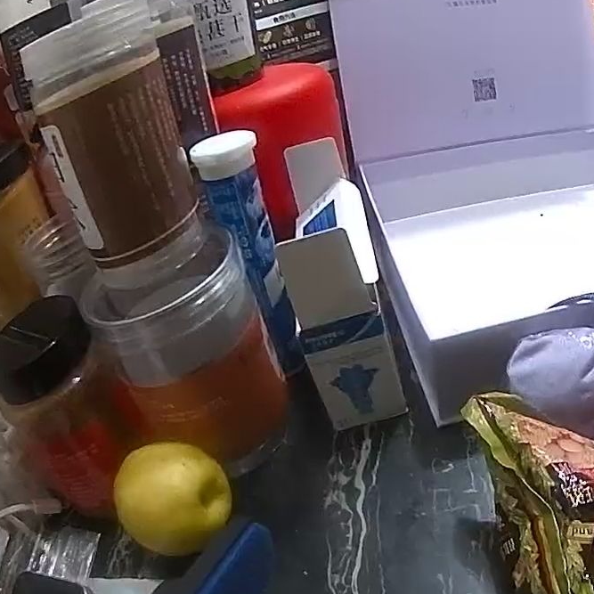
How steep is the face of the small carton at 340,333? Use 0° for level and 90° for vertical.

90°

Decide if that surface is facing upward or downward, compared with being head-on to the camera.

Down

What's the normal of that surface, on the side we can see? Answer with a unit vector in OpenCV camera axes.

[0.04, 0.57, -0.82]

